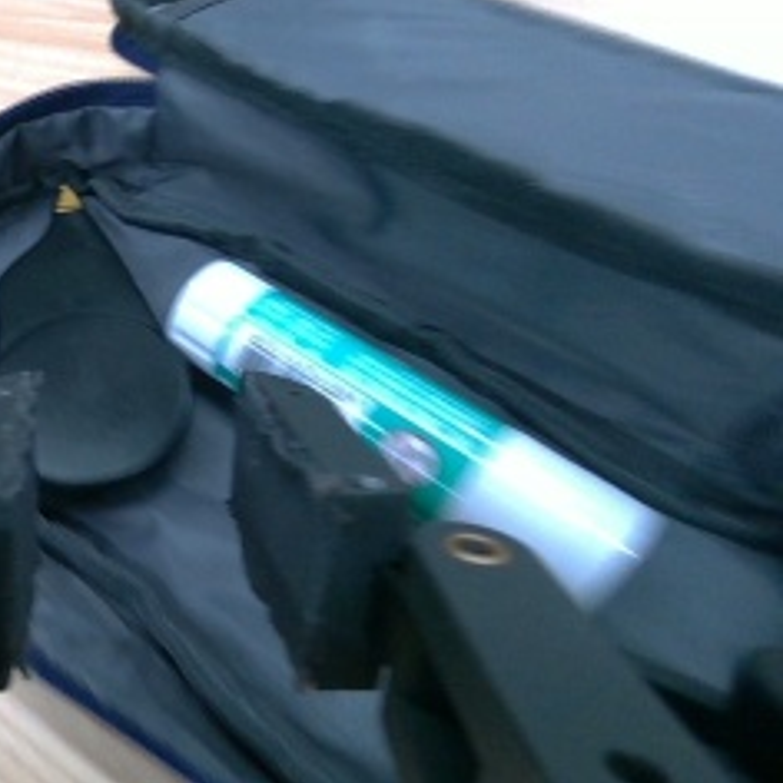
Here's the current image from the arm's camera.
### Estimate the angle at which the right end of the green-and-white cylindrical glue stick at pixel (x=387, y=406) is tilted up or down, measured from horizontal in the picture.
32 degrees down

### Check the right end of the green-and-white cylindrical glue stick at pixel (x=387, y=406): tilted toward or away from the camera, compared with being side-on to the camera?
toward the camera

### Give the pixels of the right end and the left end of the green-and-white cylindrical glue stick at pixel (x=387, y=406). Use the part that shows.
(x=637, y=565) and (x=187, y=279)

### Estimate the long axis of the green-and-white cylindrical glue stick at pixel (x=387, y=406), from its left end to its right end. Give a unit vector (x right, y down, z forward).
[0.81, 0.54, -0.25]

